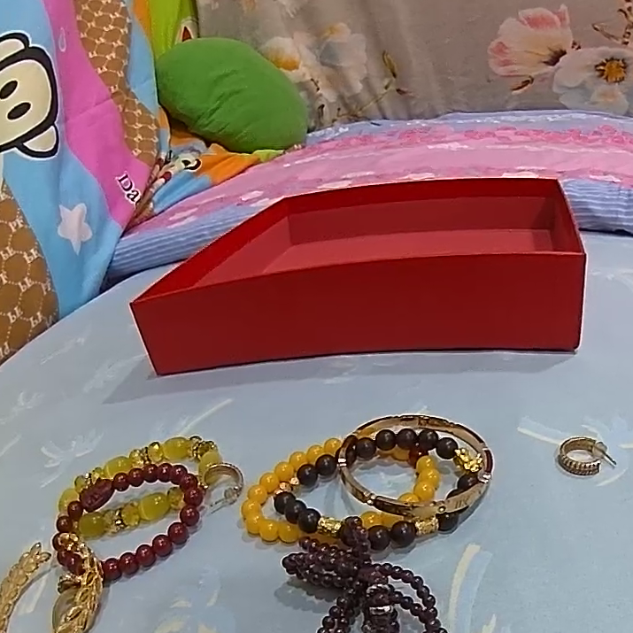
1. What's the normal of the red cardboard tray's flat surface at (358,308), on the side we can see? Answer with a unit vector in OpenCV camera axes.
(-0.29, 0.43, -0.85)
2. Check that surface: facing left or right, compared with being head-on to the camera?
left
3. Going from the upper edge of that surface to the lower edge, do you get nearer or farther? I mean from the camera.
farther
